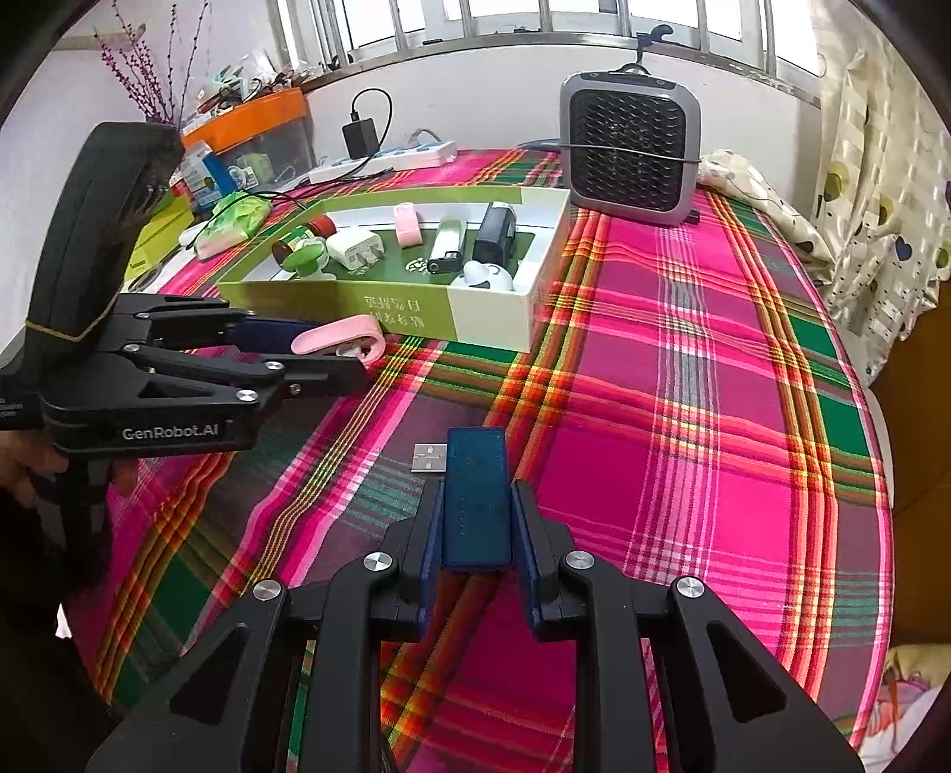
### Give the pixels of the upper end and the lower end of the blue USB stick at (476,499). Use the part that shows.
(475,427) and (476,571)

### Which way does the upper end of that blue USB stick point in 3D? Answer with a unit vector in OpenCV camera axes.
(-0.01, -0.78, 0.62)

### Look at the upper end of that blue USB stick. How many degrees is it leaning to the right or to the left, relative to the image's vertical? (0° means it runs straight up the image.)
0°

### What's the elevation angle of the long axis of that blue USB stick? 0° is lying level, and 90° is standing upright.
3°

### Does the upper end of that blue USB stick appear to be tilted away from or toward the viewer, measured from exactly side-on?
away from the viewer

